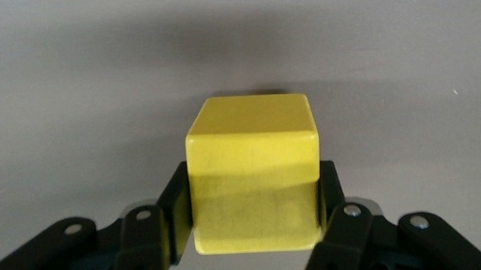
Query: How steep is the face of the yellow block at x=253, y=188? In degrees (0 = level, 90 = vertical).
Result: 4 degrees
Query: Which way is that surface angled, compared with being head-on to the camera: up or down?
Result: down
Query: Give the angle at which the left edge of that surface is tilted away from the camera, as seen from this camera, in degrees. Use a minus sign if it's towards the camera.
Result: 5
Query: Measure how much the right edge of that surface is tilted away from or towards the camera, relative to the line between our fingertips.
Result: 1 degree towards
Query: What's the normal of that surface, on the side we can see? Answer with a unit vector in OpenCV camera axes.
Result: [-0.11, 0.35, -0.93]
